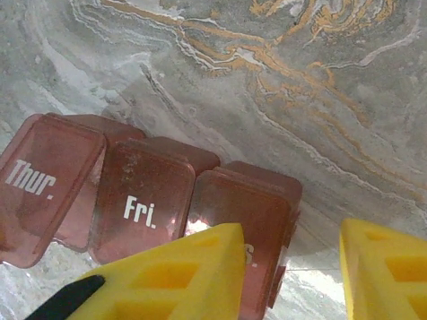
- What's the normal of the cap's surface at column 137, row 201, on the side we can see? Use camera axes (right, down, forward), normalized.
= [-0.39, 0.16, -0.91]
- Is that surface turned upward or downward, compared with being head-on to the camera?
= Downward.
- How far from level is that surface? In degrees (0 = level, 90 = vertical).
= 1°.
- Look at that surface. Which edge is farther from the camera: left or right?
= The left edge.
